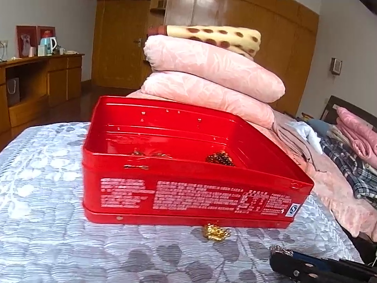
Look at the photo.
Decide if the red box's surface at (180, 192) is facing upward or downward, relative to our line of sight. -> downward
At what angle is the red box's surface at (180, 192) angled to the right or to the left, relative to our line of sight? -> to the right by 16 degrees
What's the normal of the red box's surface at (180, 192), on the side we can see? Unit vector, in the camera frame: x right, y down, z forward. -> (0.26, 0.39, -0.88)
